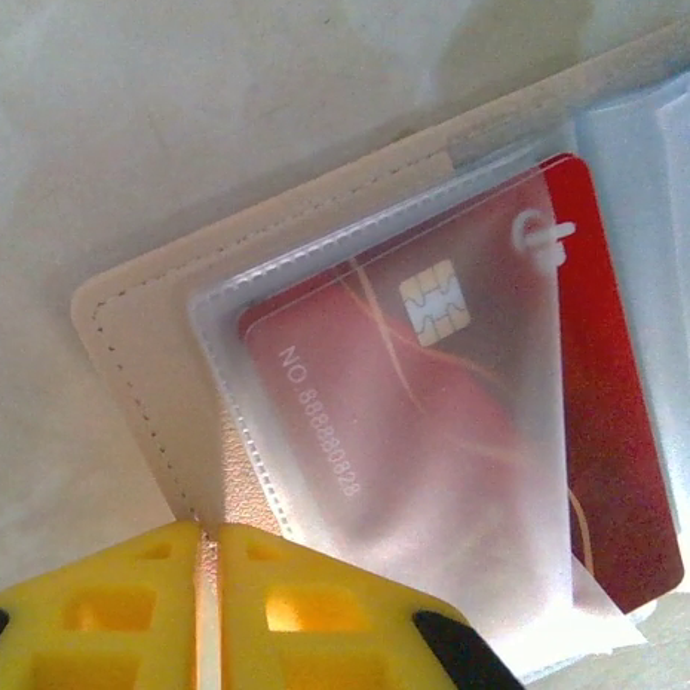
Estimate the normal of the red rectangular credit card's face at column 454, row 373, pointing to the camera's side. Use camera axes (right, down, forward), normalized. x=0.34, y=0.28, z=-0.90
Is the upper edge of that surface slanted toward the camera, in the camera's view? Yep
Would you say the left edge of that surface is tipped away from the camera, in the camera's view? Nope
